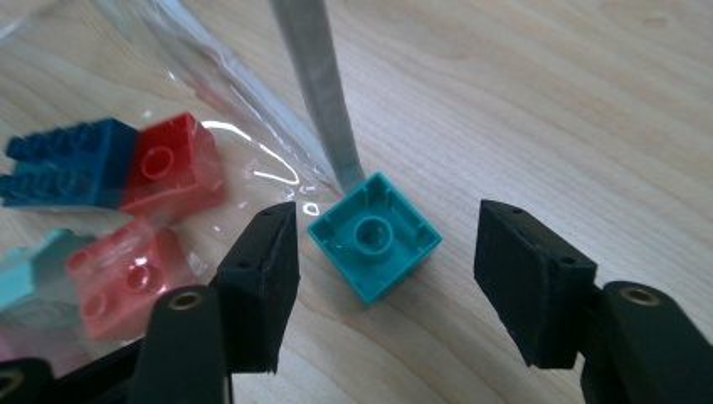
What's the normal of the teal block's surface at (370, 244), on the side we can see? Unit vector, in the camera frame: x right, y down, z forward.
(0.00, -0.36, -0.93)
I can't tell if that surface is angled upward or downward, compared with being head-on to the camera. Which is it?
up
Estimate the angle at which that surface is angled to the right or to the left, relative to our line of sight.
2° right
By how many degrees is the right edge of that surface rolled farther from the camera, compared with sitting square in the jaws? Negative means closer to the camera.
0
